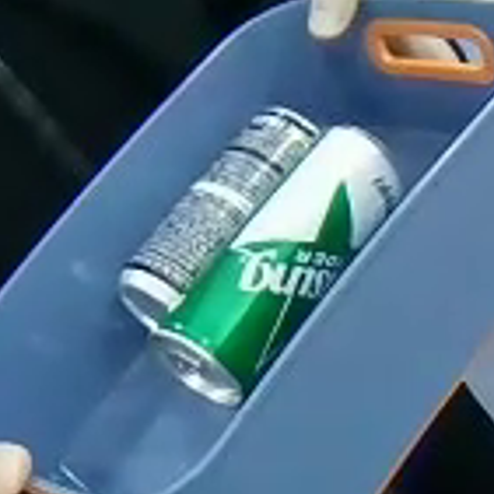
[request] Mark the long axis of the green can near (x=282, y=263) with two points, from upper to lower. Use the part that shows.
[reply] (x=380, y=145) and (x=188, y=386)
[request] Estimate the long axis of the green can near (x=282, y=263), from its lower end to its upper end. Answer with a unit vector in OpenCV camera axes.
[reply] (0.57, -0.73, 0.38)
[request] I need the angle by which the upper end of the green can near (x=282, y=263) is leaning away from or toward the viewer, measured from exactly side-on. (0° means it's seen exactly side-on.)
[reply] 23° away
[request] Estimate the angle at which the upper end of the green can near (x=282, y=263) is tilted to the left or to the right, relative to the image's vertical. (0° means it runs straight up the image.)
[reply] 39° right
